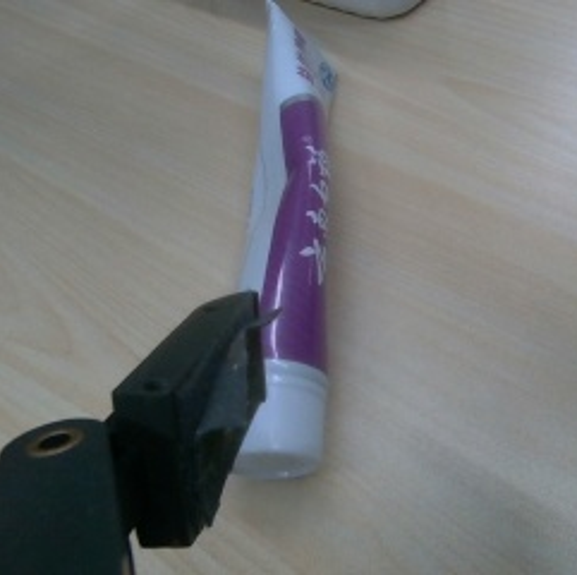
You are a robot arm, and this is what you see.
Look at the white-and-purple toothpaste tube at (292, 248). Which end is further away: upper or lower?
The upper end.
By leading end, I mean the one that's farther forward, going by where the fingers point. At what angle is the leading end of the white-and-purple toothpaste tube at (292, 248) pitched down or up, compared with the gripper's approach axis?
Up by 39 deg.
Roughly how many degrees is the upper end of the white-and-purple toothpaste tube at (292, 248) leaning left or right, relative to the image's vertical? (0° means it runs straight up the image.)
Right by 1 deg.
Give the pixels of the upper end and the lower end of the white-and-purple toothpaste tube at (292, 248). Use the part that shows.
(298, 4) and (288, 477)
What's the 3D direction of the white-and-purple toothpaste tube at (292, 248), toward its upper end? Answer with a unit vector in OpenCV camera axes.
[0.02, -0.84, 0.55]
